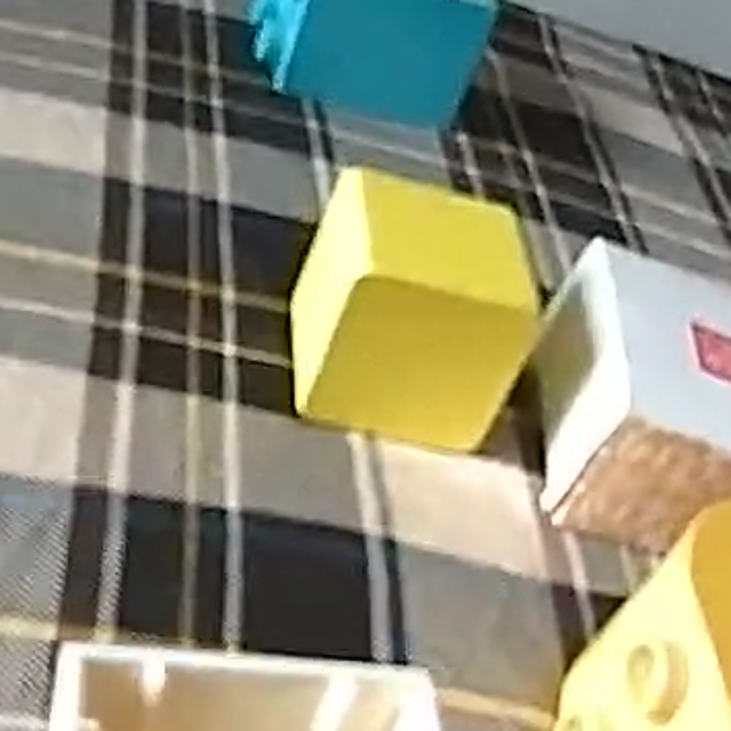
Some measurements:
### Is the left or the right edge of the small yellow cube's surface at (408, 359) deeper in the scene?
the right edge

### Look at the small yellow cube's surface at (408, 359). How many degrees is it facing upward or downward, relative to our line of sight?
38 degrees downward

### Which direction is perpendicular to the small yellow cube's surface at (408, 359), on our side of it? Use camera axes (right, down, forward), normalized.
(0.10, 0.62, -0.78)

